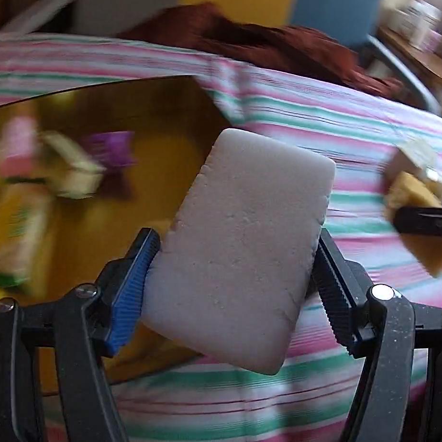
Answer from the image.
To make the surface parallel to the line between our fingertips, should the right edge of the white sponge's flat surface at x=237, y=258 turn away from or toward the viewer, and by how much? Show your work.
Normal (right, down, forward): x=-0.03, y=-0.34, z=-0.94
Line between the fingertips: x=1.00, y=0.01, z=-0.02
Result: 0°.
